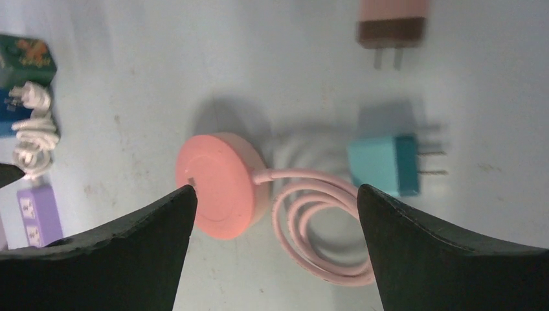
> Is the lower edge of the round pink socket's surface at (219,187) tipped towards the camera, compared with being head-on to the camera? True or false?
False.
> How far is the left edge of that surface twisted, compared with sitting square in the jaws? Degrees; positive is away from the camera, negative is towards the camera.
31
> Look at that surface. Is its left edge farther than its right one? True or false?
True.
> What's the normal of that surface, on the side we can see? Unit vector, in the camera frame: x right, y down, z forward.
[-0.53, 0.20, -0.82]
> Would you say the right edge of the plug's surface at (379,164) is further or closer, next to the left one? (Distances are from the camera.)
Closer.
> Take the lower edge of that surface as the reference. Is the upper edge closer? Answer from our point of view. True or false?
True.
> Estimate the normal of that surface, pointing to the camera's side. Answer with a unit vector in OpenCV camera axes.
[-0.56, 0.16, -0.81]
